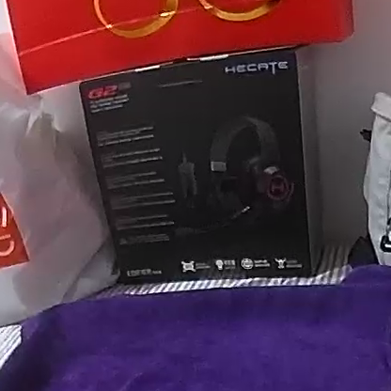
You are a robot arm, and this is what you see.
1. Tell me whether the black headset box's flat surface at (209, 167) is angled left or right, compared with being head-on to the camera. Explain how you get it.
Normal (right, down, forward): x=-0.29, y=0.33, z=-0.90
Result: left
